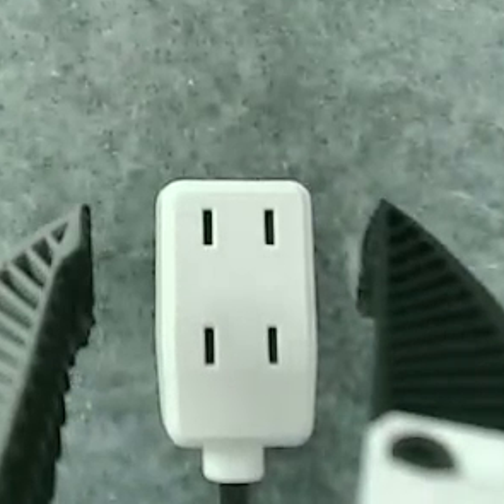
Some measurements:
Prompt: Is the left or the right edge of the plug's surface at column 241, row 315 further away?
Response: Right

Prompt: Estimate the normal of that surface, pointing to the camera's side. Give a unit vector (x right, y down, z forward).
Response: [0.17, 0.03, -0.98]

